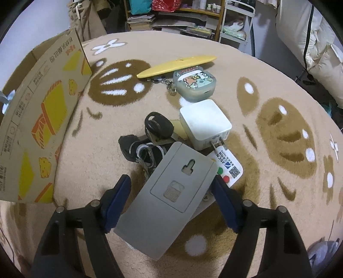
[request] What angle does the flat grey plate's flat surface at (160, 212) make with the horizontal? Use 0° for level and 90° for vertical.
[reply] 7 degrees
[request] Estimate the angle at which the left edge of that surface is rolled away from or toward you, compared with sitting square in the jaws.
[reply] away by 1 degree
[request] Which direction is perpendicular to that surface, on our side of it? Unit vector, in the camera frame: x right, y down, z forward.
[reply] x=-0.01, y=-0.51, z=-0.86
